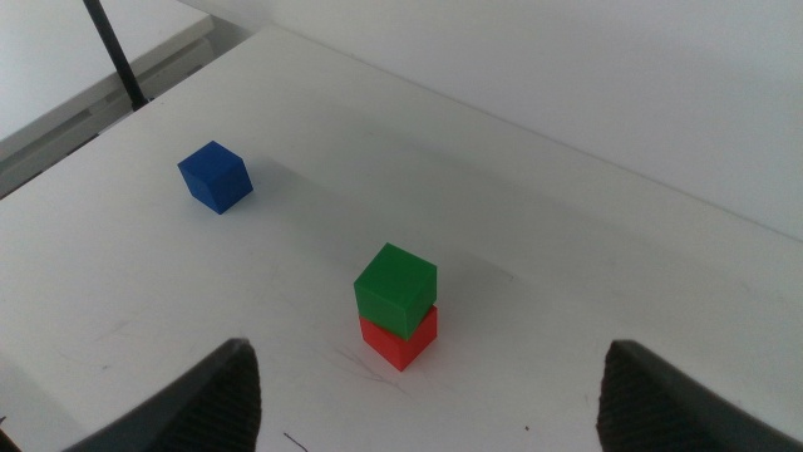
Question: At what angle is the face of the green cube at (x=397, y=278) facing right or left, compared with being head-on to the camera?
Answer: left by 3°

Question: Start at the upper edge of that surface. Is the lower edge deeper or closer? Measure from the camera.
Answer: closer

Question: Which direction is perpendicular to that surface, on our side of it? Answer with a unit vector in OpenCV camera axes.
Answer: [-0.04, -0.61, -0.79]

